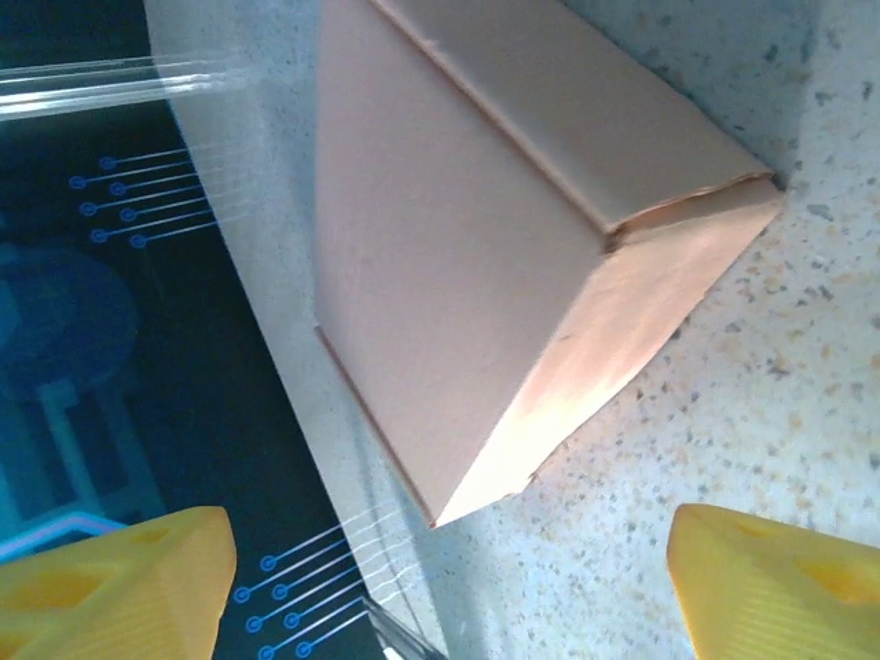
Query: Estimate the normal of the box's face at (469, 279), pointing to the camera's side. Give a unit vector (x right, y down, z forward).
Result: [-0.83, 0.36, -0.43]
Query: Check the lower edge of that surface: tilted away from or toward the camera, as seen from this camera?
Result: away
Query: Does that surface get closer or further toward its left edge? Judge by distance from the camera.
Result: further
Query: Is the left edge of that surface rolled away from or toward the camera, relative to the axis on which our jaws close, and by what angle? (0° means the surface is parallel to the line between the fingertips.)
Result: 56 degrees away
